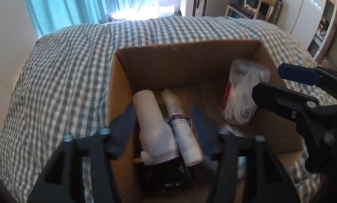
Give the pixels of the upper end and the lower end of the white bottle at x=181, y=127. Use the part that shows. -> x=166, y=88 and x=195, y=164
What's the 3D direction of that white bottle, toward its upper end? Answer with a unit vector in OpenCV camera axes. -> (-0.19, -0.56, 0.81)
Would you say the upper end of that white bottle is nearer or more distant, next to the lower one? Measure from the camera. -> More distant
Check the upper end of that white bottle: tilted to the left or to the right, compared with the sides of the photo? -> To the left
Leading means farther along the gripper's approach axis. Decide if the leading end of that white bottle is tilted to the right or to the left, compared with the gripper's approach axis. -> To the left
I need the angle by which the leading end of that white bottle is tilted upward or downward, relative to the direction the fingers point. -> 7° upward
